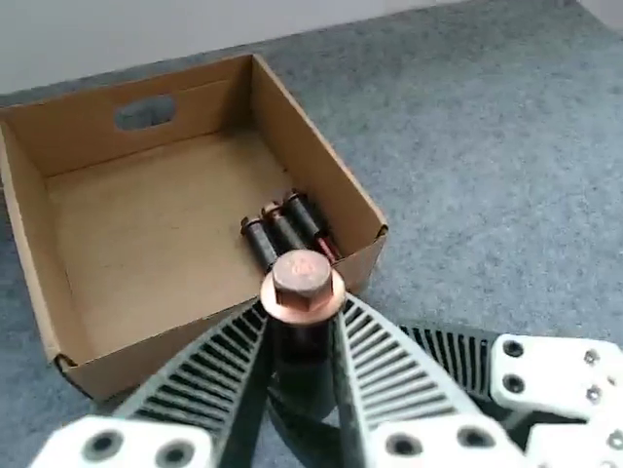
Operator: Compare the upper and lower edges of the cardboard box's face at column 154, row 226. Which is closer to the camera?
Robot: The lower edge.
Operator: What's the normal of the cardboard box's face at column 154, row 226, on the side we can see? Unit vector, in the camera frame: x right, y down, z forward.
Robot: [0.08, -0.59, -0.80]
